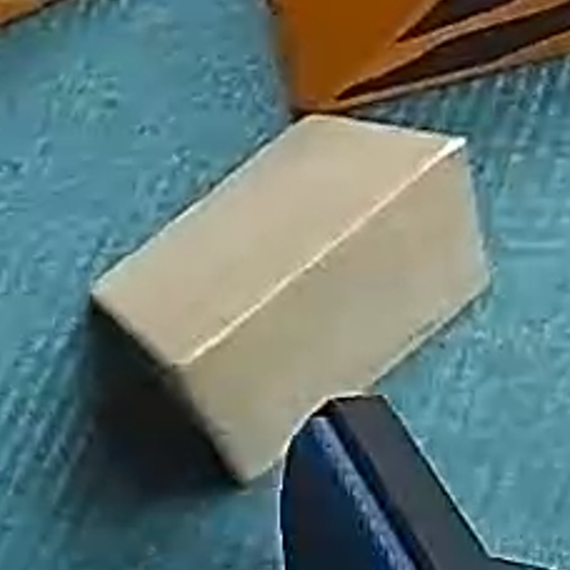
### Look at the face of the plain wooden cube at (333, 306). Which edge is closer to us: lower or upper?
the upper edge

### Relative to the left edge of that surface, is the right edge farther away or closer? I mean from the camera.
farther away

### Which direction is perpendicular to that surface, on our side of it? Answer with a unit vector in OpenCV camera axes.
(0.55, 0.51, -0.67)

